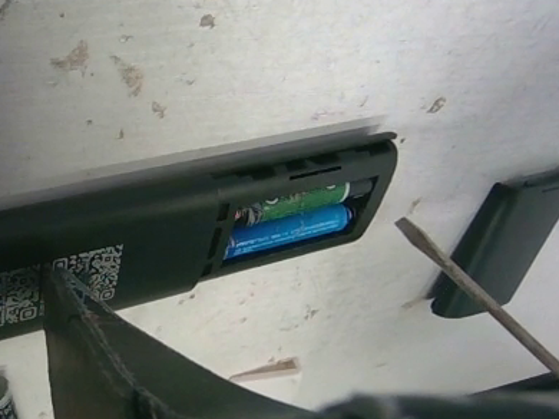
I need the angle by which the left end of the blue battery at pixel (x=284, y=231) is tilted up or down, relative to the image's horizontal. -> Down by 14°
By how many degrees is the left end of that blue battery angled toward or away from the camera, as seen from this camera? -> Toward by 41°
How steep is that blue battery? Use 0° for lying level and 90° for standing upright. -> 1°
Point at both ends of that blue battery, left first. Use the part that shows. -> (x=221, y=246) and (x=352, y=214)
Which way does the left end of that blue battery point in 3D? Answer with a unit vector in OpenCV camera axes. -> (-0.74, 0.19, -0.65)
